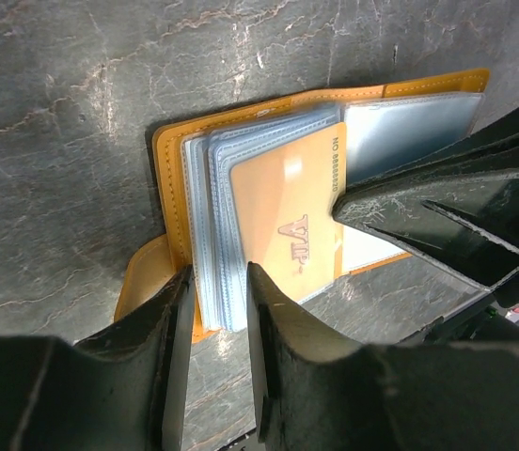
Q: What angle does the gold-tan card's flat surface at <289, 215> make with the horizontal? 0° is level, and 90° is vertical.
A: 3°
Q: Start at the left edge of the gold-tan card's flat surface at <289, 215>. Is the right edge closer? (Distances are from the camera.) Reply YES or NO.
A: NO
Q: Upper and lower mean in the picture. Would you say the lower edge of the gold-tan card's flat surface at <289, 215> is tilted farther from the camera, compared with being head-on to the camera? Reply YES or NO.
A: YES
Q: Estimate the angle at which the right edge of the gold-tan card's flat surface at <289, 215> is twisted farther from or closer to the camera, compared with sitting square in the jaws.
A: 29° farther
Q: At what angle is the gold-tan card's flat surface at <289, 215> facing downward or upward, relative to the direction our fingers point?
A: 20° up
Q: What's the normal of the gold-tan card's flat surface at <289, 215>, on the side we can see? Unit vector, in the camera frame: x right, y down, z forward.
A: [0.56, 0.43, -0.71]
